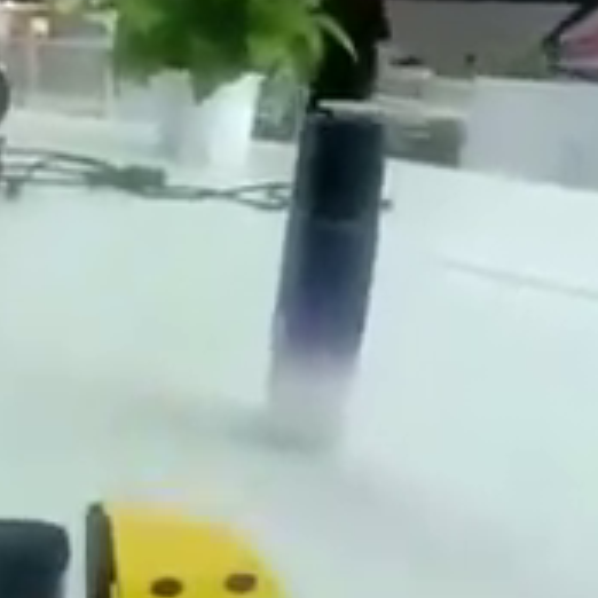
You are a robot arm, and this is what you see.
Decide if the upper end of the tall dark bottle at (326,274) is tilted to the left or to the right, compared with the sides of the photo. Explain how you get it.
Ends: upper (344,107); lower (296,438)
Result: right
